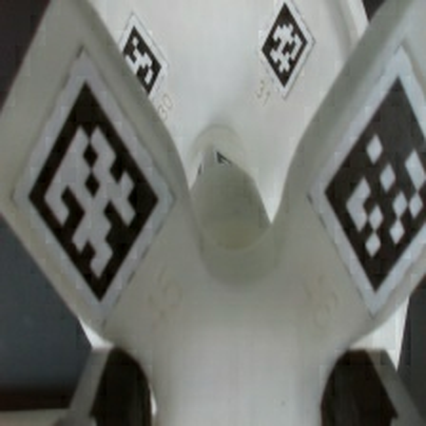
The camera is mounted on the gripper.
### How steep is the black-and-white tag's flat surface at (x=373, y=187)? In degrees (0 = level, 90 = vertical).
3 degrees

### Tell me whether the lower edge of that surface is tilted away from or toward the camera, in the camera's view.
away from the camera

